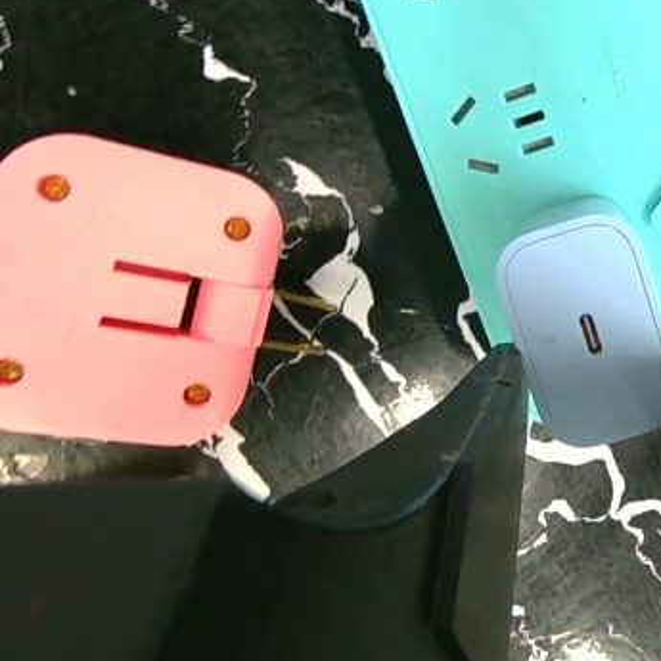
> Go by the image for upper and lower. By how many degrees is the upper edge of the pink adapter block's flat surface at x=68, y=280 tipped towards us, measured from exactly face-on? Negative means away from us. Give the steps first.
Normal (right, down, forward): (0.13, 0.16, -0.98)
Result: 6
